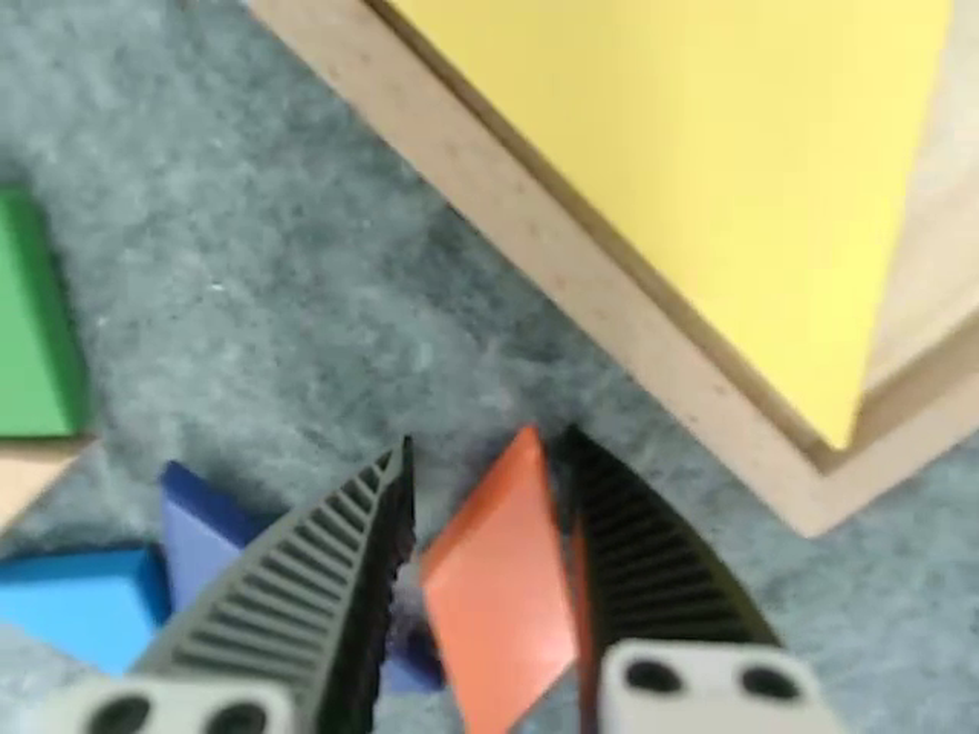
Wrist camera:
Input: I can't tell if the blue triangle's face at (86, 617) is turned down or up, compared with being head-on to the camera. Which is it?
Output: down
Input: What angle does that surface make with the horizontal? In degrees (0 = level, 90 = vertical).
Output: 2°
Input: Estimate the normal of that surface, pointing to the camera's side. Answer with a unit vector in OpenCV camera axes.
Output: (0.02, 0.47, -0.88)
